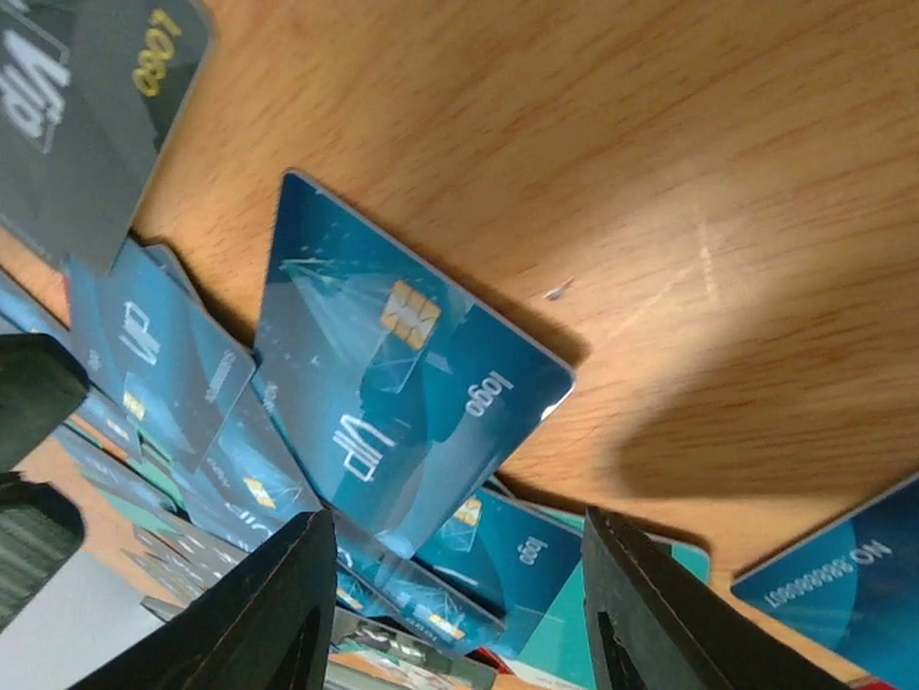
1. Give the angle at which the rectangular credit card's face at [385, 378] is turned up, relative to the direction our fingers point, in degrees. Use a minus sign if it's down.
-14
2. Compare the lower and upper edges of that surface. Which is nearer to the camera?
Upper.
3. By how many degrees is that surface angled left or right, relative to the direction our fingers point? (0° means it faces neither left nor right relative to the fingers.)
Left by 27 degrees.
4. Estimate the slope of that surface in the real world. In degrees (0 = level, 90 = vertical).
5 degrees.
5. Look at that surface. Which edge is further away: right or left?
Left.
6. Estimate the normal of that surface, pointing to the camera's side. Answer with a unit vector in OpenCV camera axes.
x=-0.45, y=0.58, z=-0.68
